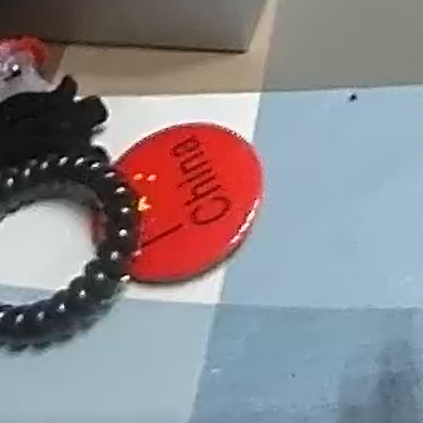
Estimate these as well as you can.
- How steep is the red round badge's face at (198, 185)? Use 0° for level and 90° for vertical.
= 5 degrees.
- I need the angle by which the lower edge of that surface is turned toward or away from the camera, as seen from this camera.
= 34 degrees toward the camera.
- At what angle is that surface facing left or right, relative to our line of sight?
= 19 degrees left.
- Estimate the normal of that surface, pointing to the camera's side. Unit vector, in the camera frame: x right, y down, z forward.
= (-0.26, -0.51, -0.82)
